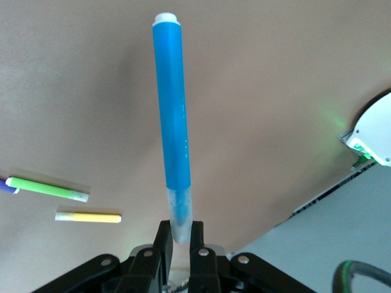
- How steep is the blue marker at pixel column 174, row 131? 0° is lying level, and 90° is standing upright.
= 27°
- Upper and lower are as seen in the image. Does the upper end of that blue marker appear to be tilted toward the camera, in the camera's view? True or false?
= True
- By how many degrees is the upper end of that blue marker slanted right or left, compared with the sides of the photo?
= 5° left
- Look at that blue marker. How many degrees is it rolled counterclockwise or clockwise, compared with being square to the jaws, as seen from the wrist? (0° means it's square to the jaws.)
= 3° counterclockwise
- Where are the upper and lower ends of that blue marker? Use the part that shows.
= column 164, row 13 and column 184, row 243
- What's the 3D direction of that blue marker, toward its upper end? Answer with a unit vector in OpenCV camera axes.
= (-0.06, -0.95, -0.30)
